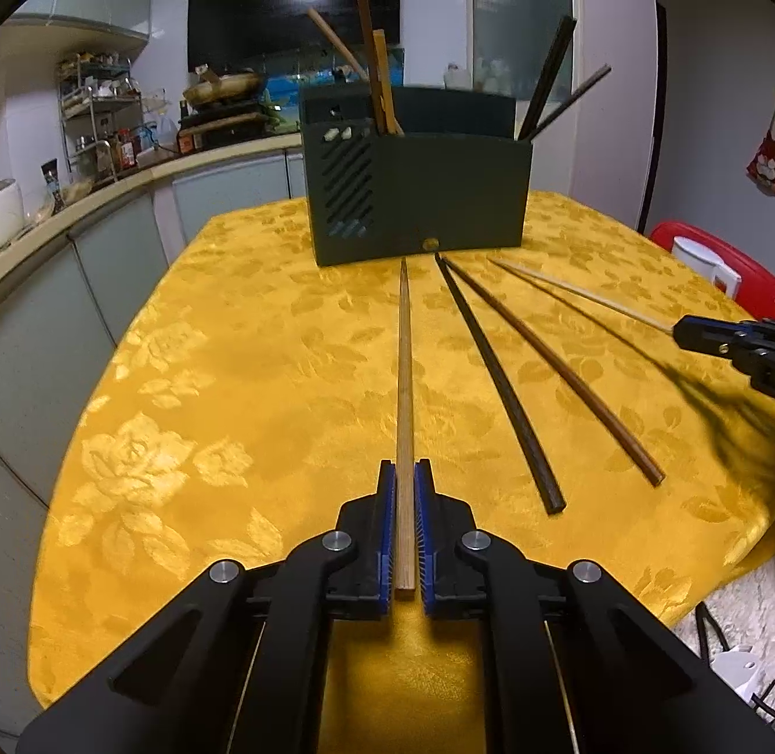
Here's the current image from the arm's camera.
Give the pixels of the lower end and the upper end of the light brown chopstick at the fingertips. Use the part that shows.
(405, 600) and (404, 260)
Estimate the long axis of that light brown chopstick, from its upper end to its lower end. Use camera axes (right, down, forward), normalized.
(-0.04, 0.60, -0.80)
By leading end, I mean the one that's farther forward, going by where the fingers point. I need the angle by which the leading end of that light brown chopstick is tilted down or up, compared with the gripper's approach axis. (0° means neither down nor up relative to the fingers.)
Up by 23°
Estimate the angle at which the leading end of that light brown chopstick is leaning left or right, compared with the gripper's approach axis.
Right by 1°
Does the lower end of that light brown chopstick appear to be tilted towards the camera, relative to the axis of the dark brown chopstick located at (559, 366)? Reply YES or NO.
YES
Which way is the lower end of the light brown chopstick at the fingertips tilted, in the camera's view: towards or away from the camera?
Towards
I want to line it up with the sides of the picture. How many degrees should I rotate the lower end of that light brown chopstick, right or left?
0°
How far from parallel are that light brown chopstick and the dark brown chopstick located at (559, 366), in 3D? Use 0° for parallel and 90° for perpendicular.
21°
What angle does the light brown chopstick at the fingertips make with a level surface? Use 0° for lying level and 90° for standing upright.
5°
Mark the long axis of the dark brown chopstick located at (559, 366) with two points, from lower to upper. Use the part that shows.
(661, 482) and (444, 259)
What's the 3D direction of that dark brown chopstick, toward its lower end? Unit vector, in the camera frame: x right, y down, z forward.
(0.32, 0.62, -0.72)
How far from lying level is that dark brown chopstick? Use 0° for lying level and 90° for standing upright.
0°
